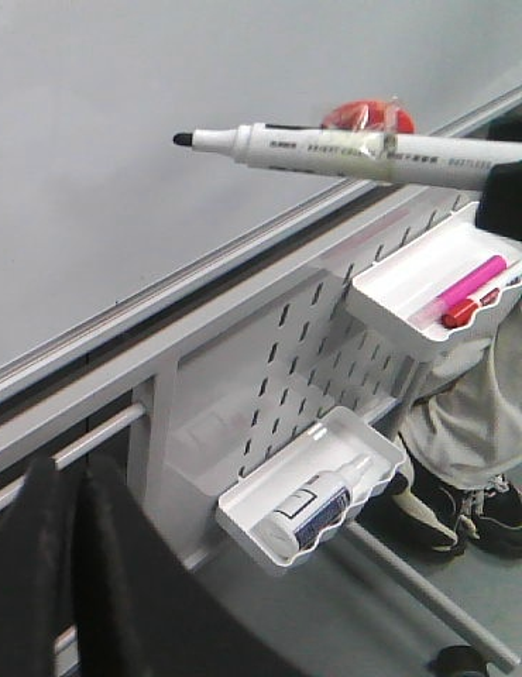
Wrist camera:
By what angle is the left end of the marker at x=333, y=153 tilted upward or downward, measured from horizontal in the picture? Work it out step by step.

Ends: left x=174, y=136; right x=517, y=173
Result: 6° up.

